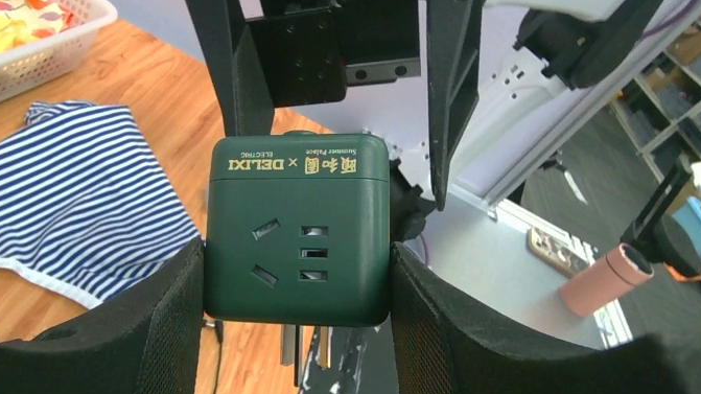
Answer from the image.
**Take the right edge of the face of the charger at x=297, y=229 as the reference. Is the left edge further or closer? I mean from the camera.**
further

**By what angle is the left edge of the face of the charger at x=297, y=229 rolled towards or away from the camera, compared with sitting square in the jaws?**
10° away from the camera

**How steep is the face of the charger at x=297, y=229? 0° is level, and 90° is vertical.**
52°

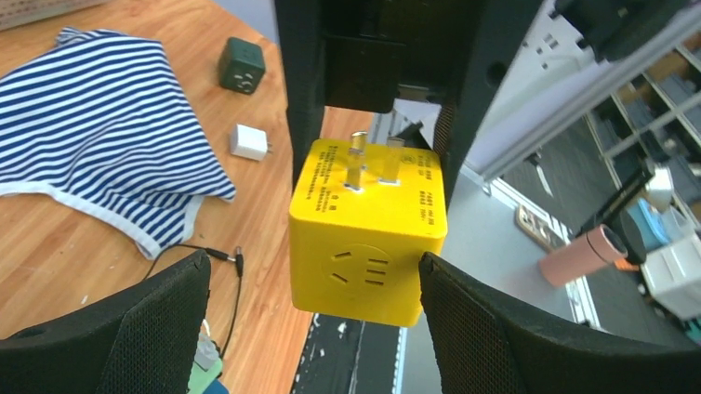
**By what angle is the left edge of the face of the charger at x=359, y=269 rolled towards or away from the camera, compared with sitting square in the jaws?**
9° away from the camera

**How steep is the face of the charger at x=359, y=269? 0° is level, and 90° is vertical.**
84°

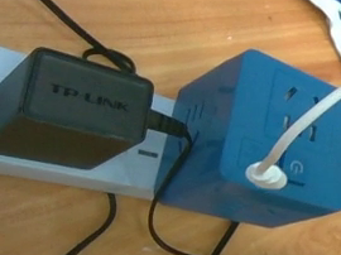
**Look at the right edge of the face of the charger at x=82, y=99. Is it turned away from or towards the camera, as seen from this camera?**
away from the camera

